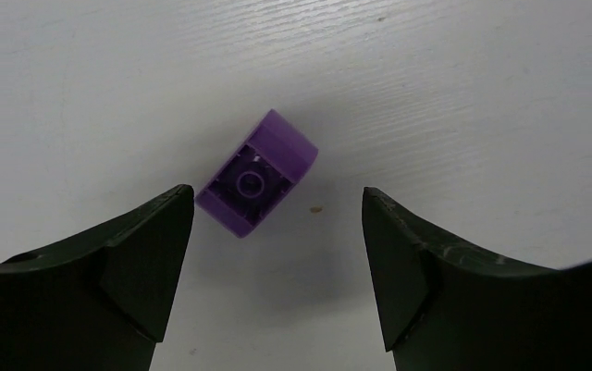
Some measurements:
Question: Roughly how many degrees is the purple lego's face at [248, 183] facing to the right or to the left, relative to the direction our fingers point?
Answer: 0°

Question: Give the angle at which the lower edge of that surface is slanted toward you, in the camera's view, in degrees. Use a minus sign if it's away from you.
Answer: -18

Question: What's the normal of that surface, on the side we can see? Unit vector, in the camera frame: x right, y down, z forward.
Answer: (0.00, 0.31, -0.95)

